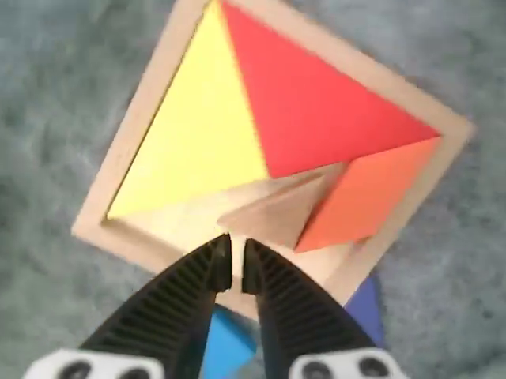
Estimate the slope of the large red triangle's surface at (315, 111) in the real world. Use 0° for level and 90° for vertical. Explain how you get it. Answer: Normal (right, down, forward): (0.02, 0.31, -0.95)
Up: (0.01, 0.30, -0.95)
Result: 1°
